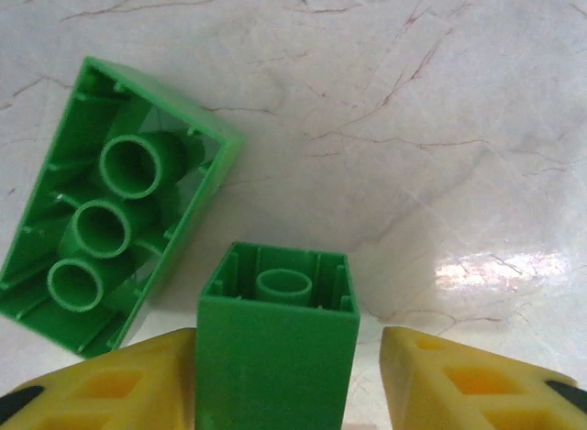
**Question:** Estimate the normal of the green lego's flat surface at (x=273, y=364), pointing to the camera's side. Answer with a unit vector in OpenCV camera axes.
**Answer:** (-0.03, 0.23, -0.97)

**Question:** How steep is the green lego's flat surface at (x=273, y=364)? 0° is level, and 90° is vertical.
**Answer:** 3 degrees.

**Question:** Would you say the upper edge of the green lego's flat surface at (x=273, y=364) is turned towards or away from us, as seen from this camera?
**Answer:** Towards us.

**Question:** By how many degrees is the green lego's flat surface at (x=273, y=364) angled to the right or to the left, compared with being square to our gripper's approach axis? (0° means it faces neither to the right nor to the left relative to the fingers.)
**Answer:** To the left by 2 degrees.

